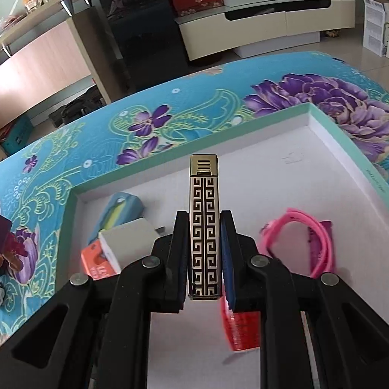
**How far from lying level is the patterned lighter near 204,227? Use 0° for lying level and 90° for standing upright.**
7 degrees

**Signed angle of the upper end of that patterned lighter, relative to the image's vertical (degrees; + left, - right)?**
1

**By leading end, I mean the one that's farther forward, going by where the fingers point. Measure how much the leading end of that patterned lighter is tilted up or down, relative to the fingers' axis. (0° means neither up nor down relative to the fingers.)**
Up by 39 degrees

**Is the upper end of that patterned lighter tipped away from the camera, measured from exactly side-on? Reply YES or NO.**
YES

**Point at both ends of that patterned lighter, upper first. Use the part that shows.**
203,154 and 206,300

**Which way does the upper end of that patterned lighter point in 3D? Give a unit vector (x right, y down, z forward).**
(0.00, -0.89, 0.45)

